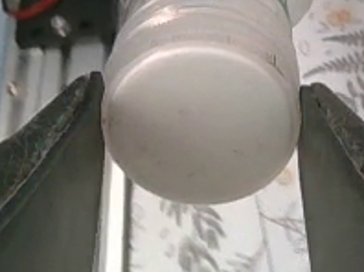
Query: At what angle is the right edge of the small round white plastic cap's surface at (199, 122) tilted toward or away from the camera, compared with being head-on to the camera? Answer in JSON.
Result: {"direction": "toward", "degrees": 1}
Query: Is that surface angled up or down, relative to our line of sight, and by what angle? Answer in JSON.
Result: {"direction": "down", "degrees": 38}
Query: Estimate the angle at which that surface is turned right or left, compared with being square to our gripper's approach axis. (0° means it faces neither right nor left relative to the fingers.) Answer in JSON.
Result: {"direction": "none", "degrees": 0}
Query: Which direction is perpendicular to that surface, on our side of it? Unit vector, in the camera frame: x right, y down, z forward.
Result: [-0.03, 0.63, -0.78]
